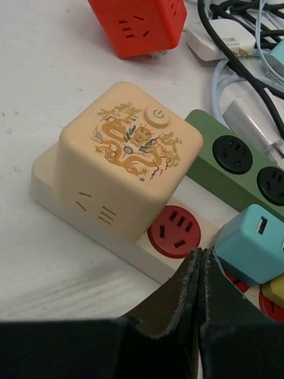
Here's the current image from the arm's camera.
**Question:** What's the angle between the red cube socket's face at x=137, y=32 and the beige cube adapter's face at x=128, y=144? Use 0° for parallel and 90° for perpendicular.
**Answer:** 84°

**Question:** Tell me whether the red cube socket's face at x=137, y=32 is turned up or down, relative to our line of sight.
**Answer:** down

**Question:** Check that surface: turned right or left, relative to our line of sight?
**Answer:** left

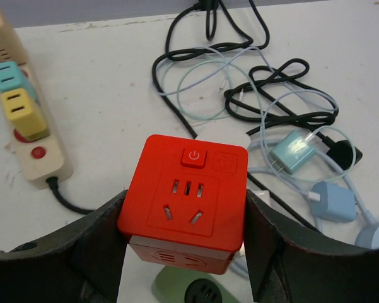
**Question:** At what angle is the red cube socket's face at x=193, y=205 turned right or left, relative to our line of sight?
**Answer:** 1° left

